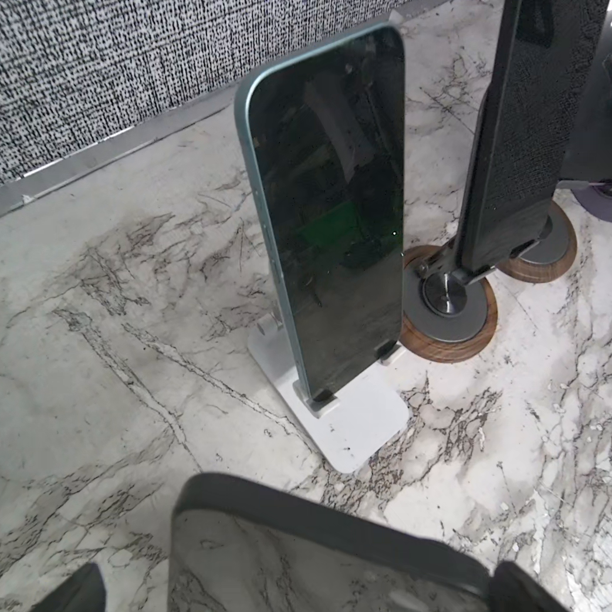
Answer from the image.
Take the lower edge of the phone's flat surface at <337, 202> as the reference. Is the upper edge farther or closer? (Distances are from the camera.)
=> Closer
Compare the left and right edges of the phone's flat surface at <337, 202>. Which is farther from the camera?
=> The right edge
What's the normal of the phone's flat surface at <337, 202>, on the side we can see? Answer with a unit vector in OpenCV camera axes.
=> (0.60, 0.41, -0.69)
